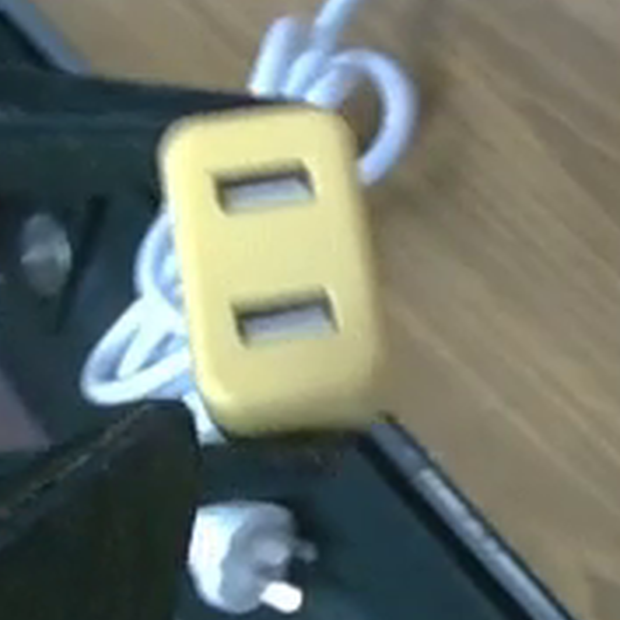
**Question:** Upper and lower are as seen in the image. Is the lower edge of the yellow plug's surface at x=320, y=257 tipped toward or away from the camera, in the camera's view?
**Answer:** Toward.

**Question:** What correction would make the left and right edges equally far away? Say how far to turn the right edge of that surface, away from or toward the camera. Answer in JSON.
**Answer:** {"turn": "away", "degrees": 1}

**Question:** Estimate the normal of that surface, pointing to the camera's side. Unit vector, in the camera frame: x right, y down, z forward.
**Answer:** x=-0.02, y=-0.17, z=-0.99

